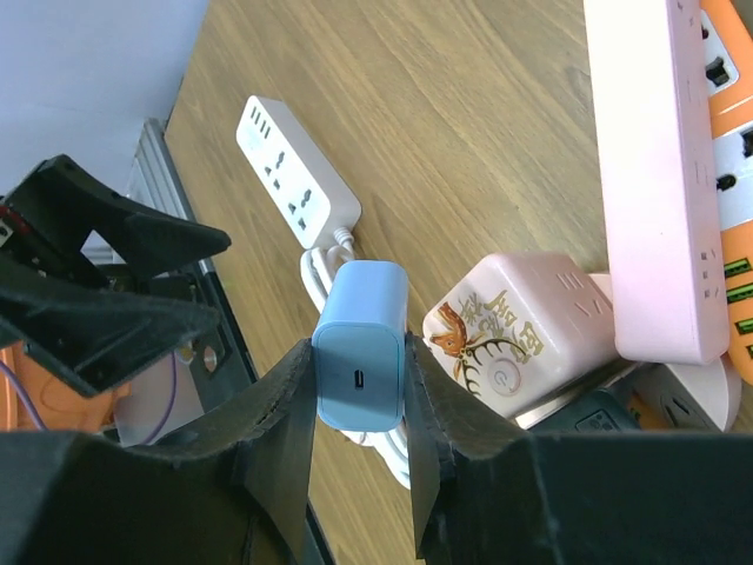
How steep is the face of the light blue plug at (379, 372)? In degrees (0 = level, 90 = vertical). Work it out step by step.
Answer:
Normal (right, down, forward): x=-0.08, y=0.32, z=-0.94
Up: x=-0.71, y=0.05, z=-0.70
Result: 43 deg
